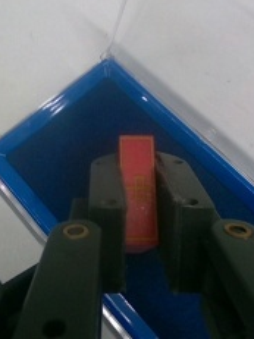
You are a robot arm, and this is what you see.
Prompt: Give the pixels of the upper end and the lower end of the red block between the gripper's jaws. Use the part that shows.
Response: 136,135 and 143,251

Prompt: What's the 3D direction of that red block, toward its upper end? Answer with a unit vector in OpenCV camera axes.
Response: x=-0.04, y=-0.93, z=0.35

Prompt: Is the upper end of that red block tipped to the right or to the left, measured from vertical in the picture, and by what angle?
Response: left by 4 deg

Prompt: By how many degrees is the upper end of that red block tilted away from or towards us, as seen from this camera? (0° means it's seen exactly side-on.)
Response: away by 17 deg

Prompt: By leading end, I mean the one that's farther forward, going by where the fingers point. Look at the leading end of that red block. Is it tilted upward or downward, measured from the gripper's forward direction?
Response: up

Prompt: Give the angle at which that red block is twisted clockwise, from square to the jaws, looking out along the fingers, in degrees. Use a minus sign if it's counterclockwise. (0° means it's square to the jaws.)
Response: -2

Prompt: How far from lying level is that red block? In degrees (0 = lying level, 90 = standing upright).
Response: 2 deg

